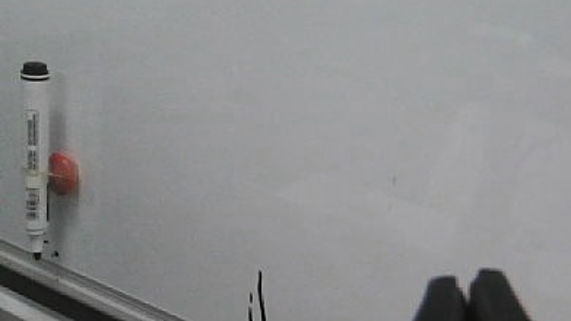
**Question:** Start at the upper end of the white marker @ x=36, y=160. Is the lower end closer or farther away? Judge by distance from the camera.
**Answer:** farther away

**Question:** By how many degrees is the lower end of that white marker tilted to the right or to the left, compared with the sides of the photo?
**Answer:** 0 degrees

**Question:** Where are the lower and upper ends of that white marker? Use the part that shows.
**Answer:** x=36, y=259 and x=36, y=62

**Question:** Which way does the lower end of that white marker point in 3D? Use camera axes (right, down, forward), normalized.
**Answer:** x=-0.10, y=0.92, z=0.38

